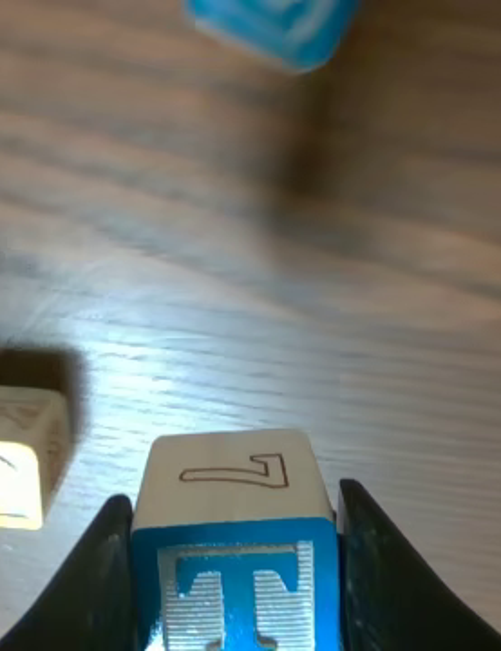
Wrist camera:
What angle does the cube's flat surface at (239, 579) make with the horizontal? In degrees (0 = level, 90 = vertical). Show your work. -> Normal (right, down, forward): [0.07, 0.22, -0.97]
Up: [-0.01, 0.38, -0.92]
Result: 11 degrees
